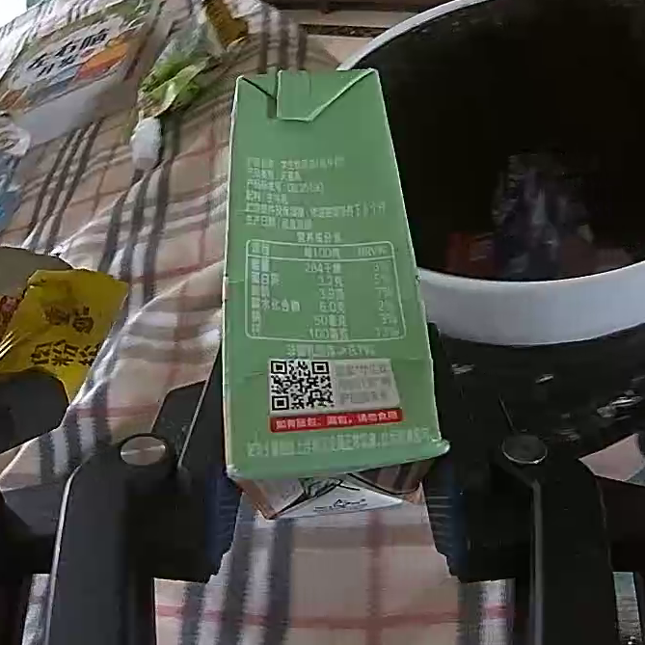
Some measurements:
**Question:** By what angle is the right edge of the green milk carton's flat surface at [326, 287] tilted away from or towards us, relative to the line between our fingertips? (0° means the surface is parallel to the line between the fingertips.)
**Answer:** away by 3 degrees

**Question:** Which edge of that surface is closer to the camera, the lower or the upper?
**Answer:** lower

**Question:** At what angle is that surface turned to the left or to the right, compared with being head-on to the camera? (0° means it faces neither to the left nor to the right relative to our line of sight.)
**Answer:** right by 4 degrees

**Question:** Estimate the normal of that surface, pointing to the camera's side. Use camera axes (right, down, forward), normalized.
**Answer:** [0.05, -0.41, -0.91]

